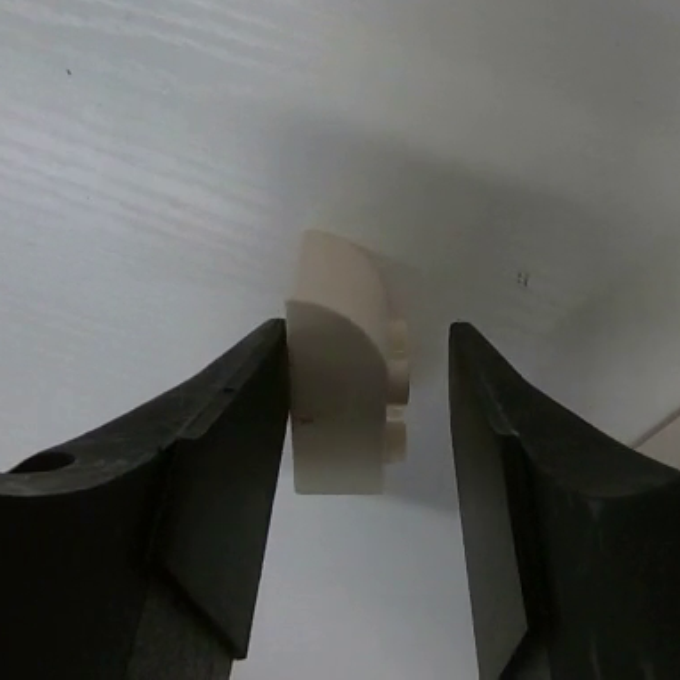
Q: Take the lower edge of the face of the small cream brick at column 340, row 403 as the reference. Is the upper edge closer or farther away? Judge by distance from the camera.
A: Closer
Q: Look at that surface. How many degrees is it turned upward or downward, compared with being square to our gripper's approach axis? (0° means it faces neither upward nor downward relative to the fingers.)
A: Upward by 27 degrees
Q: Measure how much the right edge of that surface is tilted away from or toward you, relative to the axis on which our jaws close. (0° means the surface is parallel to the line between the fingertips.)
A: Away from me by 5 degrees
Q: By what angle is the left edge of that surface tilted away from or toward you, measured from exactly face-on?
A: Toward me by 1 degree
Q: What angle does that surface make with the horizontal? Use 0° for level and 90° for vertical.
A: 4 degrees
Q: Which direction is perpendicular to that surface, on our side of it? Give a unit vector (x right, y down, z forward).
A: x=0.01, y=0.51, z=-0.86
